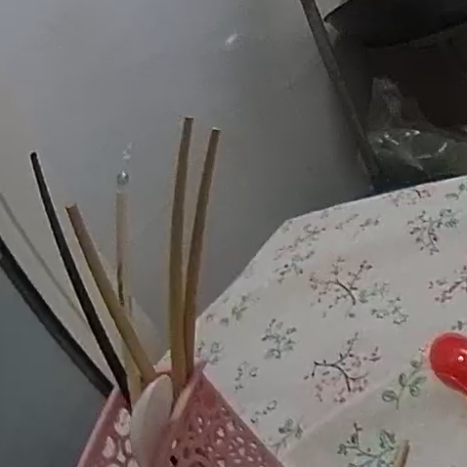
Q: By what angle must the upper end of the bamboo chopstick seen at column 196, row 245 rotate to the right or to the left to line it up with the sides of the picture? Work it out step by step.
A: Ends: upper column 216, row 127; lower column 187, row 364
Result: turn it left by 7 deg
